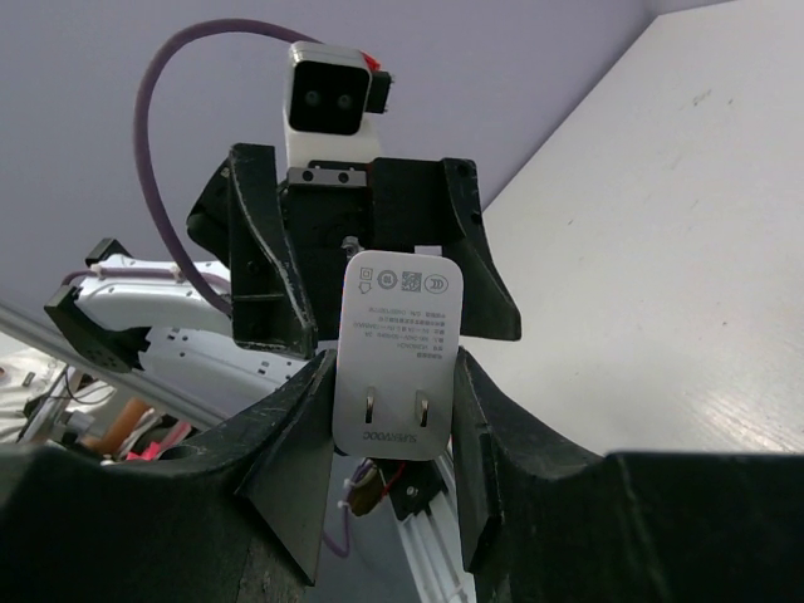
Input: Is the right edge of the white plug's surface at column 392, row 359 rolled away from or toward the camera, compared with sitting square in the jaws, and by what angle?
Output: away by 4°
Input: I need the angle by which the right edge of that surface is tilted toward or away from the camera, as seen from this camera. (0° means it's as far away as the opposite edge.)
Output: away by 1°
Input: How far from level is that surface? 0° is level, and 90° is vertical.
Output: 66°
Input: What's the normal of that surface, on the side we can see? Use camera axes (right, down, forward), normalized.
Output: (0.04, -0.01, -1.00)
